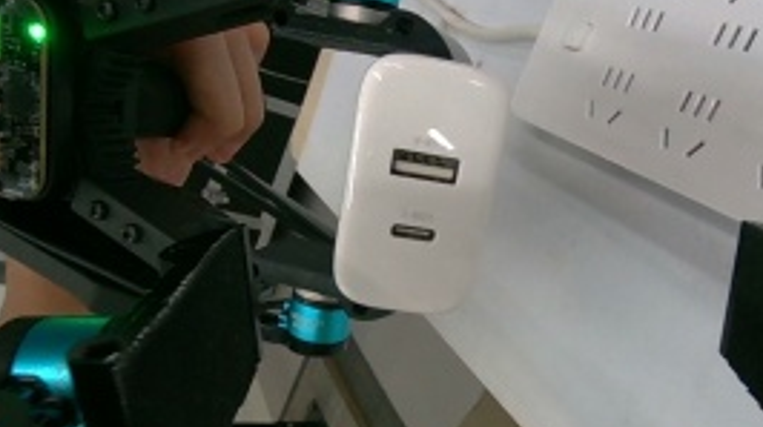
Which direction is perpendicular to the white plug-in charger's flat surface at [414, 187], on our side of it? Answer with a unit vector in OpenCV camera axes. x=-0.16, y=0.15, z=-0.98
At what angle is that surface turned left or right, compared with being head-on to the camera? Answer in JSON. {"direction": "left", "degrees": 6}
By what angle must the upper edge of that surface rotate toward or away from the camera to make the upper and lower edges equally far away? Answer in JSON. {"turn": "away", "degrees": 6}
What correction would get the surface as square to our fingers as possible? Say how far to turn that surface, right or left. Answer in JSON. {"turn": "right", "degrees": 5}
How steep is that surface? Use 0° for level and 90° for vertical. 54 degrees
